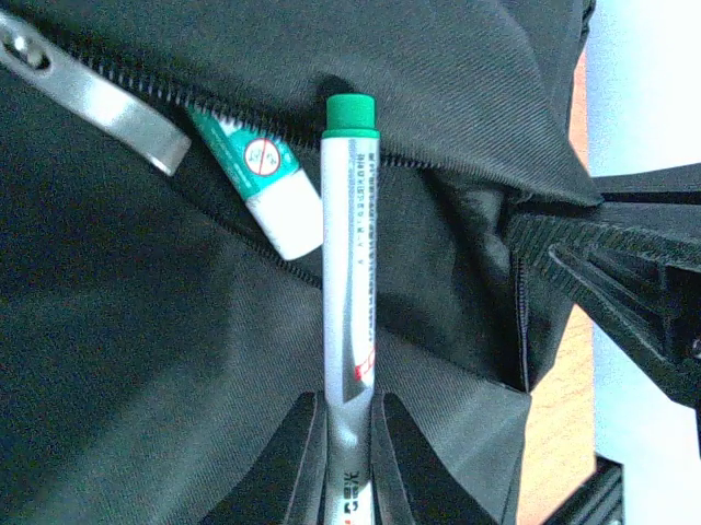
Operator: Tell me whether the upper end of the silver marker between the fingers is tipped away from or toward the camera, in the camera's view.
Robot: toward
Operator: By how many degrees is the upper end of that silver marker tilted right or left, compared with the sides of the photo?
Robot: 0 degrees
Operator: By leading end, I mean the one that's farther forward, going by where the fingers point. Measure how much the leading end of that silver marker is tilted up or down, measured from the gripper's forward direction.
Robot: 75 degrees up
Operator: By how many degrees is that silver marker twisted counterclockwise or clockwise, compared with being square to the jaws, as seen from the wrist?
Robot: 1 degree clockwise
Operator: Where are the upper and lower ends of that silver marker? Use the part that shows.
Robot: (x=351, y=94) and (x=347, y=524)
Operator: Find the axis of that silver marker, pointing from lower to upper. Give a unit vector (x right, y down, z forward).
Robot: x=0.01, y=-0.99, z=-0.16
